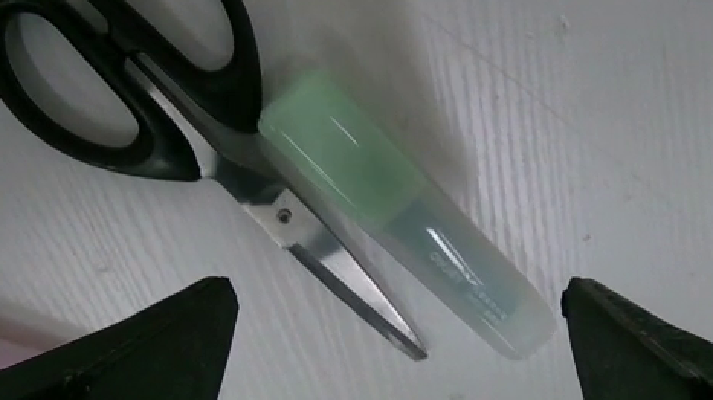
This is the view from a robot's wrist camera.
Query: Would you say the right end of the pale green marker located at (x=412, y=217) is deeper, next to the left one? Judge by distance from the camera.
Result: yep
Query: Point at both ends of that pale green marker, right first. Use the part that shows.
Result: (x=542, y=345) and (x=282, y=89)
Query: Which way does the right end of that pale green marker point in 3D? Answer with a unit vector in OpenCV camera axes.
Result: x=0.67, y=0.63, z=0.40
